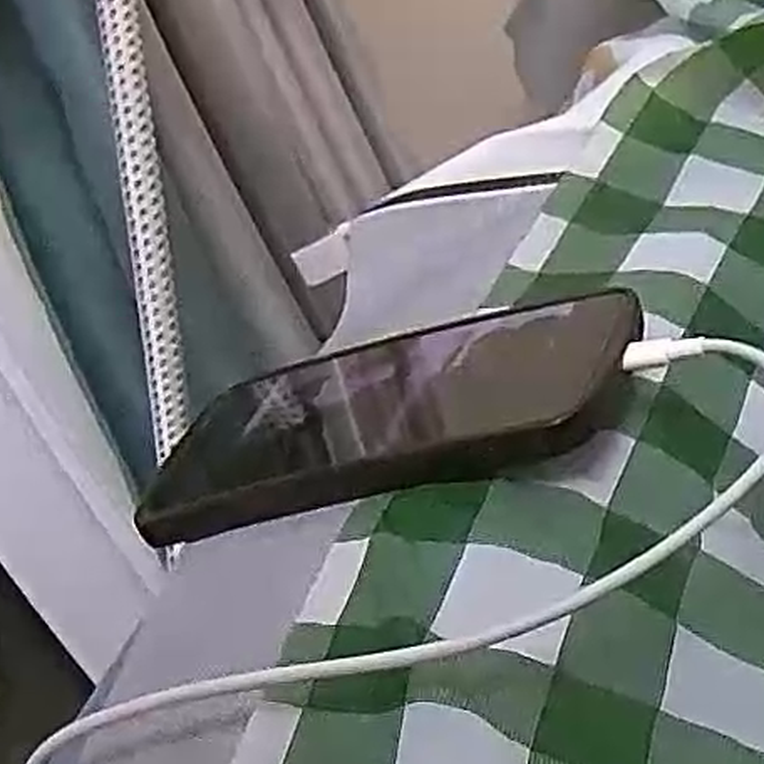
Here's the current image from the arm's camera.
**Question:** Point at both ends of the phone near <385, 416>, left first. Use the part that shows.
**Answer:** <129, 496> and <648, 355>

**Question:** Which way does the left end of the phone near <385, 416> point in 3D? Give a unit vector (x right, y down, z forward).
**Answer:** x=-0.88, y=0.20, z=0.43

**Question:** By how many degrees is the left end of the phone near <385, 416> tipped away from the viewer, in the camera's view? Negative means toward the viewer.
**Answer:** 27

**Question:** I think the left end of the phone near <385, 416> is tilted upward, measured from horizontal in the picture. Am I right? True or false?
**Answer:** False

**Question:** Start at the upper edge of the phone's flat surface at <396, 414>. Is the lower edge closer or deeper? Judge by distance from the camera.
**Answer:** Closer

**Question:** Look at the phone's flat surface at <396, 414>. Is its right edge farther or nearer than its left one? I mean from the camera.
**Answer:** Nearer

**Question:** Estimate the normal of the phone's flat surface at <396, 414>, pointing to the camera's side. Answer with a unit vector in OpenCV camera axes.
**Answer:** x=-0.39, y=-0.83, z=-0.41

